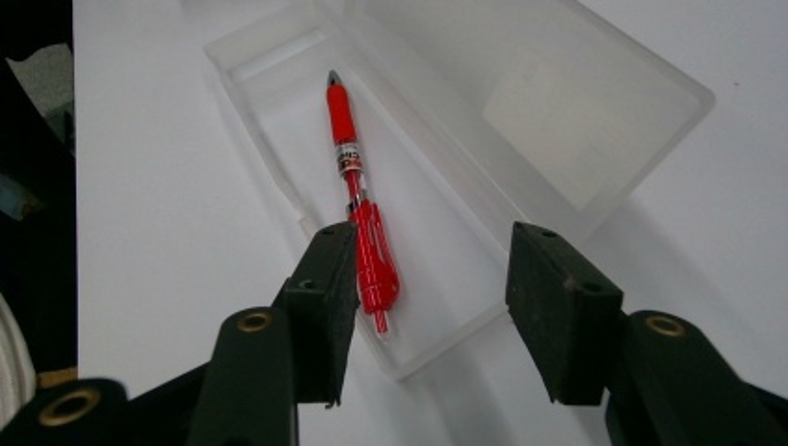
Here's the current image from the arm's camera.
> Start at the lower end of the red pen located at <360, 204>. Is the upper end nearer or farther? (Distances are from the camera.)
Farther
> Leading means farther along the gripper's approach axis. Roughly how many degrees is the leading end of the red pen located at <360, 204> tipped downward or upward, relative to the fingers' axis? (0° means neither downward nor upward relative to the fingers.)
Up by 43°
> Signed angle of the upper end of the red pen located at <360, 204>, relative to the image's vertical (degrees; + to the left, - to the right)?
13
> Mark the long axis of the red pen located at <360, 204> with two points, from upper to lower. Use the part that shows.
<330, 71> and <389, 333>
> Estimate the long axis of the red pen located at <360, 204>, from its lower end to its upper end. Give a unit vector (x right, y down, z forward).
x=-0.23, y=-0.86, z=0.46
